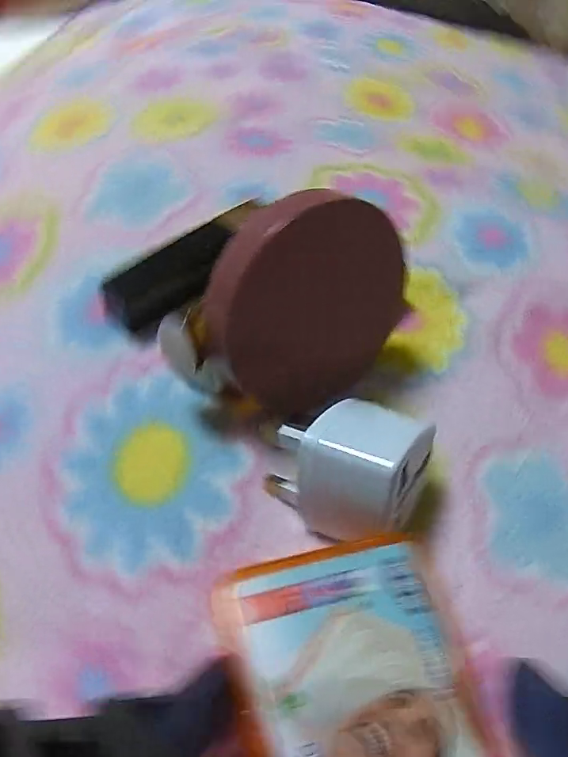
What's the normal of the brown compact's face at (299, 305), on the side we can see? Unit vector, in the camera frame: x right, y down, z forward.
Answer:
x=0.53, y=0.33, z=-0.78
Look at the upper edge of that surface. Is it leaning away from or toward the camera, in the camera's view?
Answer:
toward
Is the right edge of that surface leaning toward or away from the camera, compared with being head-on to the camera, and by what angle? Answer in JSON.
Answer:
{"direction": "away", "degrees": 34}
